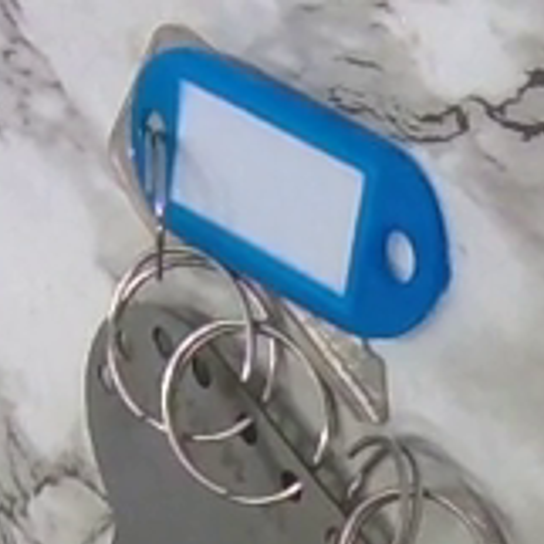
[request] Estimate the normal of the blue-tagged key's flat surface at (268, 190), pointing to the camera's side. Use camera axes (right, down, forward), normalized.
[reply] [-0.74, 0.09, -0.66]
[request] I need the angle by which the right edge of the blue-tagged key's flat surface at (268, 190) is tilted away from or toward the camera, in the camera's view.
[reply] Toward the camera by 48°.
